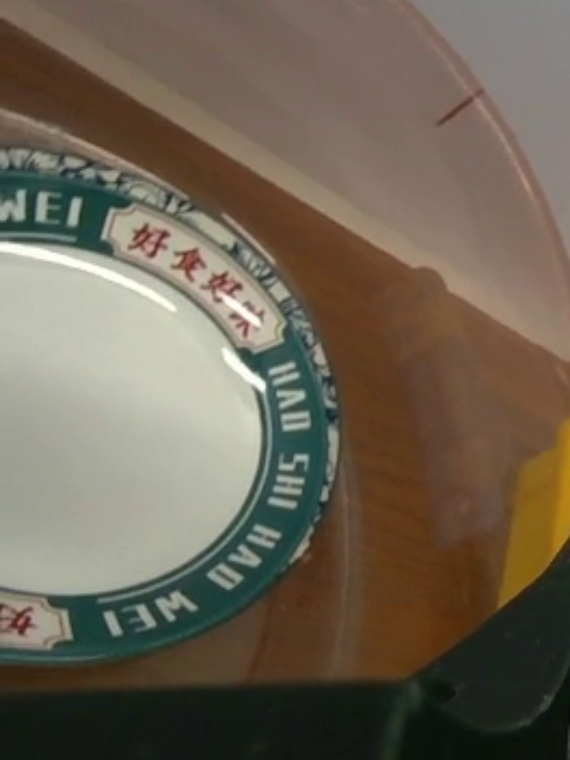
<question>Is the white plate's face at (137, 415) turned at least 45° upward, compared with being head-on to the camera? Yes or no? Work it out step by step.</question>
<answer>Normal (right, down, forward): x=0.57, y=-0.37, z=-0.73
Result: no</answer>
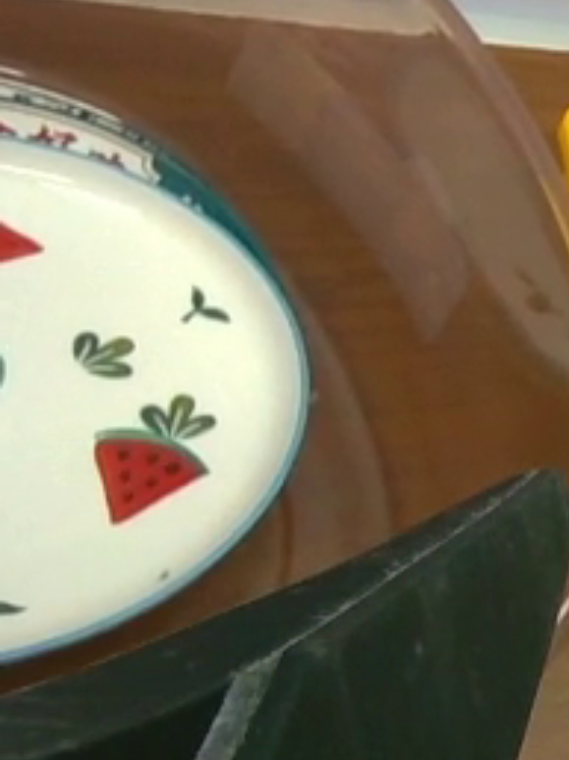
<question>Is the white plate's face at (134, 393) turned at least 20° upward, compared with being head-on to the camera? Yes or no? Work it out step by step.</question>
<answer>Normal (right, down, forward): x=0.14, y=-0.53, z=-0.83
Result: yes</answer>
